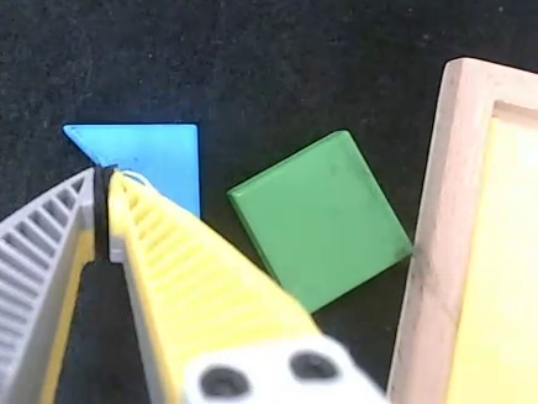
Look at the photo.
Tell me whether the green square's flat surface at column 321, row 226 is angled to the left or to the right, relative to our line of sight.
Right.
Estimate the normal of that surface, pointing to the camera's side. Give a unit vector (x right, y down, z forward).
(0.30, 0.04, -0.95)
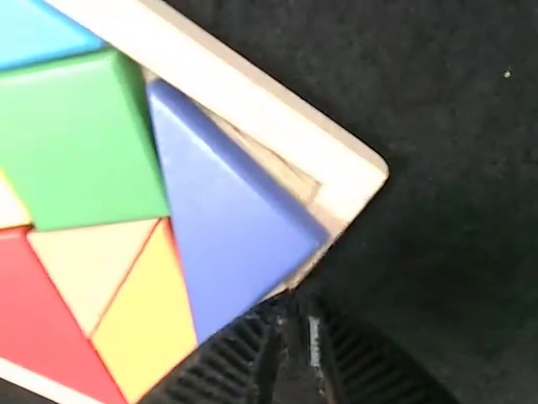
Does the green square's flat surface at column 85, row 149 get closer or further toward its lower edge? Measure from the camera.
Further.
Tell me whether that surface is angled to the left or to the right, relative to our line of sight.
Left.
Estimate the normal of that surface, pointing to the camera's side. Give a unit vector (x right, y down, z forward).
(-0.16, 0.45, -0.88)
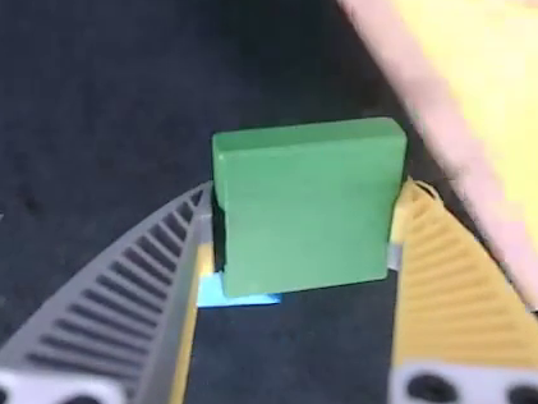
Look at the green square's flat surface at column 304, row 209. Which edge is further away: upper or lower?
Lower.
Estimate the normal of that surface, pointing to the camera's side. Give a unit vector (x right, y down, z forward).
(0.14, 0.59, -0.79)
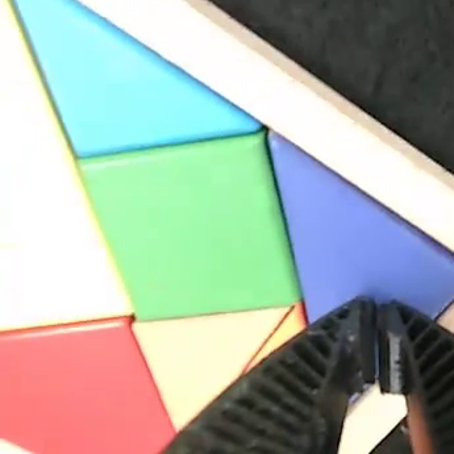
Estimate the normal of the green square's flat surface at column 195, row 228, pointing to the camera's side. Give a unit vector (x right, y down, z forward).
(-0.30, 0.40, -0.87)
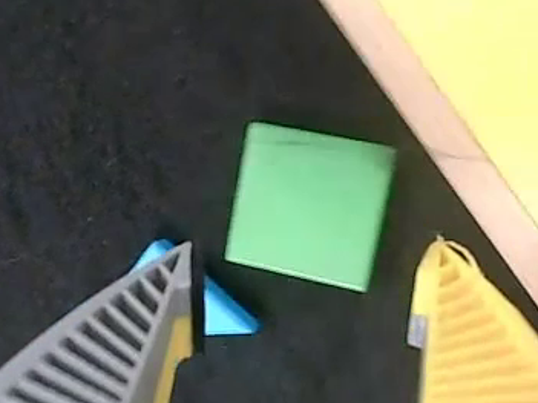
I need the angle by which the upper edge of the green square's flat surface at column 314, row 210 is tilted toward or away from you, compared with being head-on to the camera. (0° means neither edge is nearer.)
Toward by 8 deg.
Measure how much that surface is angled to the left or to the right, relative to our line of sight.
Left by 7 deg.
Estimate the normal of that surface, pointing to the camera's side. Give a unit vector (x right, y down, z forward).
(-0.19, 0.12, -0.97)
